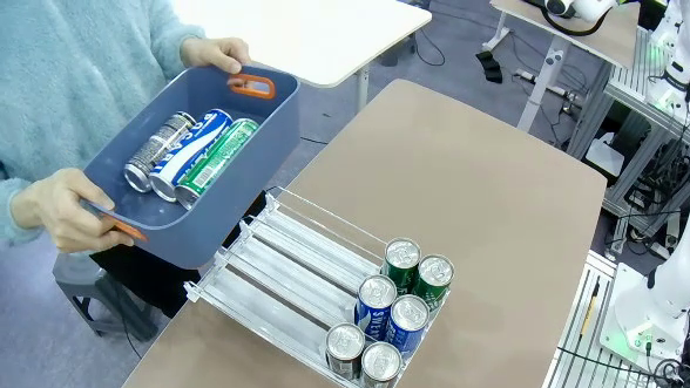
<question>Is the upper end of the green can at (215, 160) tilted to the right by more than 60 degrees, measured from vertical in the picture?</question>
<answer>no</answer>
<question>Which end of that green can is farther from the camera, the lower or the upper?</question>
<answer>upper</answer>
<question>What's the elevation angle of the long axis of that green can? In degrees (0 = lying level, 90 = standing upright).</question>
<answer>3 degrees</answer>
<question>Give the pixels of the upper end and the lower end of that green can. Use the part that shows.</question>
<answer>(251, 118) and (180, 203)</answer>
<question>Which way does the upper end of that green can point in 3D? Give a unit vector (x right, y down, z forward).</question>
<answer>x=0.45, y=-0.72, z=0.53</answer>
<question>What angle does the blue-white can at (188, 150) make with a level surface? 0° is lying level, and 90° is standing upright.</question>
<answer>3 degrees</answer>
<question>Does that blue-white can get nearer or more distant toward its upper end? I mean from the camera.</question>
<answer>more distant</answer>
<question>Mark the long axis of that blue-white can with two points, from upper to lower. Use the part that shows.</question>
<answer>(226, 112) and (153, 190)</answer>
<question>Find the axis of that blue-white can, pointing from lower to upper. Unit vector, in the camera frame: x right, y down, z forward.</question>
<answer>x=0.49, y=-0.70, z=0.52</answer>
